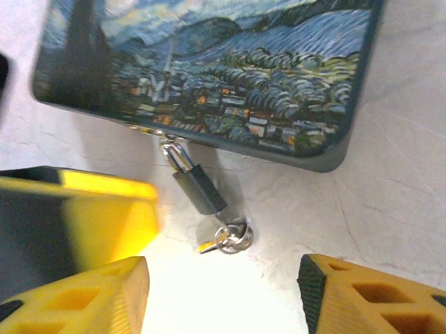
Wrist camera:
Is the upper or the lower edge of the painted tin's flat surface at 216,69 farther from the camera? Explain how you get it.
Normal (right, down, forward): [-0.42, -0.11, -0.90]
Result: upper

